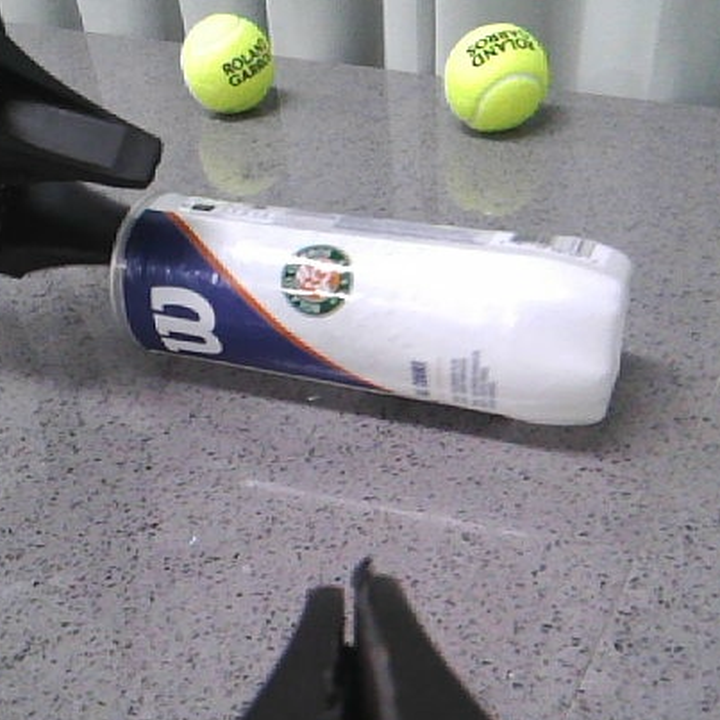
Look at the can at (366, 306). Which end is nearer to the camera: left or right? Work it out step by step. Ends: left (112, 260); right (622, 352)
Axis, right to left (right, down, forward): (-0.93, -0.19, 0.31)
Result: Right
